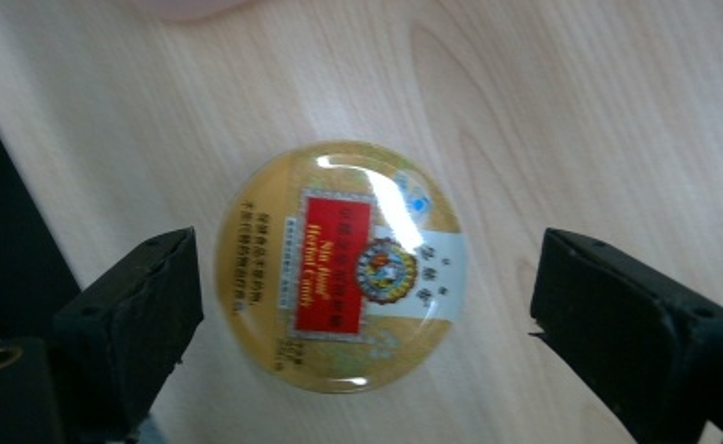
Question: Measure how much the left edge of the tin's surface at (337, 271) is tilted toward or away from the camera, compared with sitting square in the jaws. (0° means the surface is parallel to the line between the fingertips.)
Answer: toward by 6 deg

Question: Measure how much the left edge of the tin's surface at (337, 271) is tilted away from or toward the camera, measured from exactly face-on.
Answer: toward by 7 deg

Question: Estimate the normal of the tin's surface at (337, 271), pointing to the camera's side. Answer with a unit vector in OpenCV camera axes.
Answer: [0.18, 0.00, -0.98]

